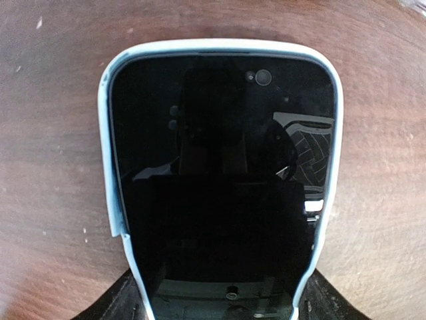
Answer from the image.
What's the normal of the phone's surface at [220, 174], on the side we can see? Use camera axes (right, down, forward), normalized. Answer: (0.02, 0.22, -0.98)
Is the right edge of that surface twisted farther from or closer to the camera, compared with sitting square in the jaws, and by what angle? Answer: 3° farther
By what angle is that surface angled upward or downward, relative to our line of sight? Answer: 16° down
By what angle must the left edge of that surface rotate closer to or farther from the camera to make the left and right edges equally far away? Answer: Turn it 3° farther from the camera
